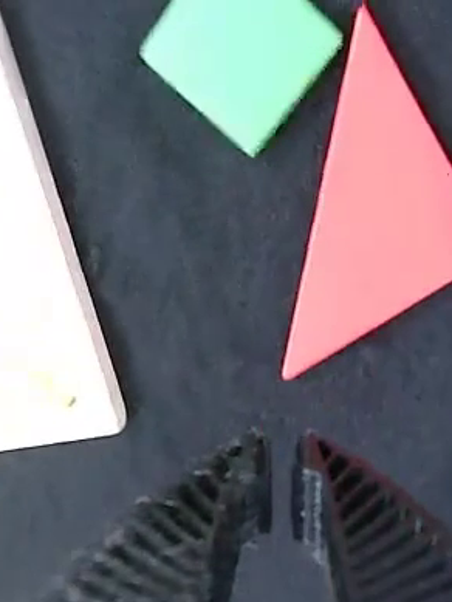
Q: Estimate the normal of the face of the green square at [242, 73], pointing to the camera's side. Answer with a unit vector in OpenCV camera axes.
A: x=-0.16, y=0.28, z=-0.95
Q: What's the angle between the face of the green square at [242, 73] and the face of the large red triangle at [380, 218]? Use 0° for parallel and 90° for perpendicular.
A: 3 deg
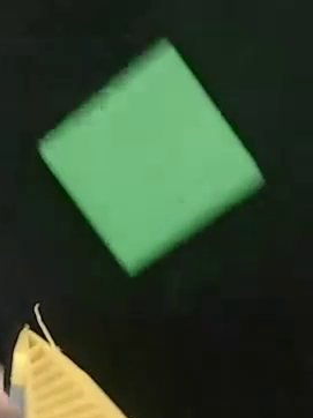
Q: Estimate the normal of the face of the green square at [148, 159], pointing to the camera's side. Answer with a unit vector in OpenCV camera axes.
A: x=0.32, y=0.07, z=-0.95
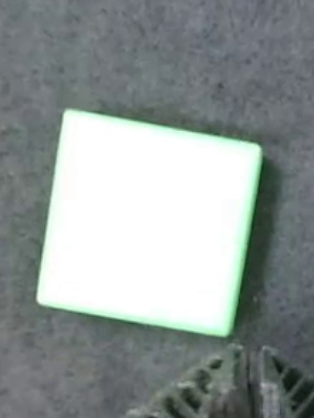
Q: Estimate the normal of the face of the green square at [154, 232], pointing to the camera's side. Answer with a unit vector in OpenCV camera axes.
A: x=-0.22, y=-0.07, z=-0.97
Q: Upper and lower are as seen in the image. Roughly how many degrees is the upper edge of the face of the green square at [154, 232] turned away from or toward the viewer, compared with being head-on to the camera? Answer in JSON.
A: {"direction": "away", "degrees": 2}
